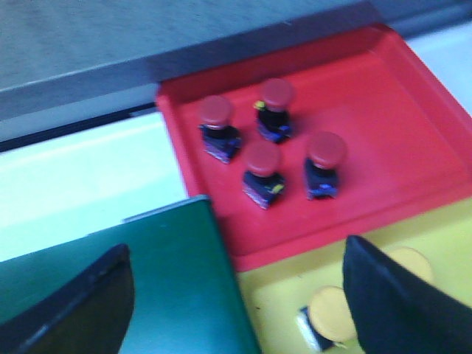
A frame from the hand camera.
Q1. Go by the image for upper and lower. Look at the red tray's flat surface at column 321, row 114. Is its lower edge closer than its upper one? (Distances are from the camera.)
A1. yes

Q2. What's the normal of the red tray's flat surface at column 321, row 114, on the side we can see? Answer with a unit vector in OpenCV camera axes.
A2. x=-0.04, y=-0.49, z=-0.87

